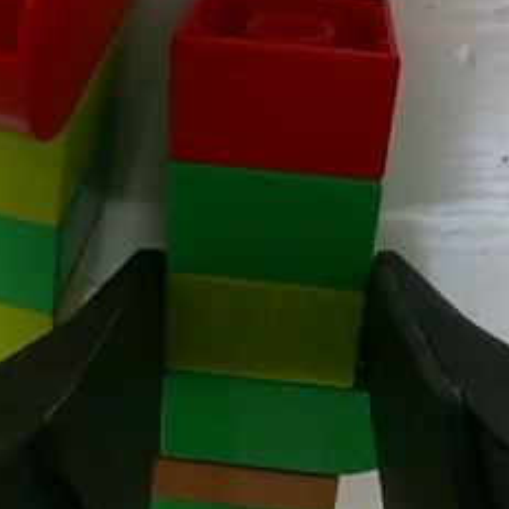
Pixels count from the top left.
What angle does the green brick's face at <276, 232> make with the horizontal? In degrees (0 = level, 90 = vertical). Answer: 3 degrees.
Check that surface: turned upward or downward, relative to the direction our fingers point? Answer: Up.
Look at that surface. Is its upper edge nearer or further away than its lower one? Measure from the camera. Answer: Nearer.
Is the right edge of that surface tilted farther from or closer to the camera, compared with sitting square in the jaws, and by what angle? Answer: 2 degrees closer.
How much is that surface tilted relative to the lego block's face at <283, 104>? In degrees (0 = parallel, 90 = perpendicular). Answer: 2 degrees.
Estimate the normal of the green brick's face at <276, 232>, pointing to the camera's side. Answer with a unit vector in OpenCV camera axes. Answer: (-0.06, 0.52, -0.85)
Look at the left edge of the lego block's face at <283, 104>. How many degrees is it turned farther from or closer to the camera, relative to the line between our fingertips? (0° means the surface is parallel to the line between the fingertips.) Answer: 2 degrees farther.
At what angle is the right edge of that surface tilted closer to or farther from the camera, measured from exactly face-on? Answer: 2 degrees closer.
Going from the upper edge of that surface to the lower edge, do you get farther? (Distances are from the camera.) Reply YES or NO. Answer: YES
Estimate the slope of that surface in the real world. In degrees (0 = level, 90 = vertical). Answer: 2 degrees.
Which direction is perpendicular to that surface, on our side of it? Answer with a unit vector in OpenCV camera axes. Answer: (-0.06, 0.55, -0.84)
